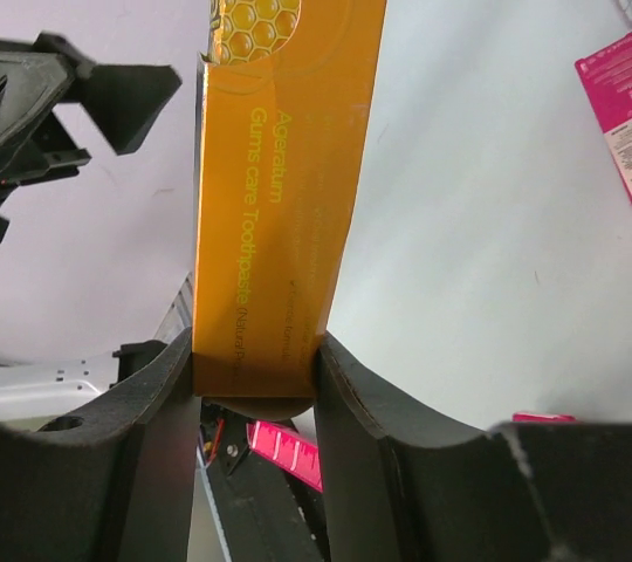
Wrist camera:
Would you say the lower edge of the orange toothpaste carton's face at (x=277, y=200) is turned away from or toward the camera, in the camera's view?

Away

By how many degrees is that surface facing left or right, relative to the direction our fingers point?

7° right

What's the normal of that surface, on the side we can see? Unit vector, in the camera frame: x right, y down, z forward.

(0.21, 0.33, -0.92)

